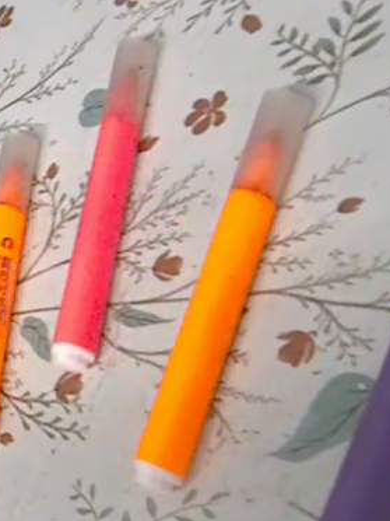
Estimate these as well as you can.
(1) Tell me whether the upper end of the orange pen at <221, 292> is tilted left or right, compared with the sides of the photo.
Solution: right
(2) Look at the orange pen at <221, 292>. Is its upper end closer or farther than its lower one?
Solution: farther
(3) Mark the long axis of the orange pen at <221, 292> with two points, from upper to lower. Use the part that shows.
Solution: <290, 86> and <155, 487>
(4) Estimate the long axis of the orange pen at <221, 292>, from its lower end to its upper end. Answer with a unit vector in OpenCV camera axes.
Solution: x=0.29, y=-0.89, z=0.36
